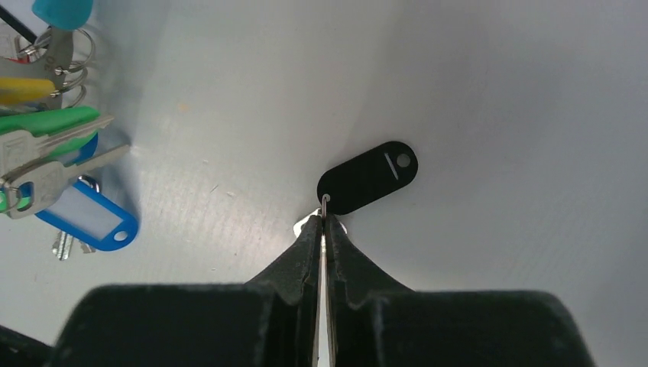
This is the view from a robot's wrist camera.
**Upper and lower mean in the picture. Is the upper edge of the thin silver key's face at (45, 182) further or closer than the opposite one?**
Closer.

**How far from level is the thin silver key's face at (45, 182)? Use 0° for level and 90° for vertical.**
88 deg.

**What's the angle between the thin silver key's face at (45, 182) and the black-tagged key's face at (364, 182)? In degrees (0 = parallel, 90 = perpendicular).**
90 deg.

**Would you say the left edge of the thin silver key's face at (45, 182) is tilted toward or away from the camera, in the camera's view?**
Toward the camera.

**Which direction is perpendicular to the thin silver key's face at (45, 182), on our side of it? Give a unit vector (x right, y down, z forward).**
(0.89, 0.46, 0.00)

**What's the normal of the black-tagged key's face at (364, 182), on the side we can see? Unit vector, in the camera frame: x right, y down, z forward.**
(-0.11, 0.19, -0.98)

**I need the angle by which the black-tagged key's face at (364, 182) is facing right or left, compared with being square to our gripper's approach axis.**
Left by 8 deg.

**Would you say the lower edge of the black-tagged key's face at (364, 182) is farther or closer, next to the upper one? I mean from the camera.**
Farther.

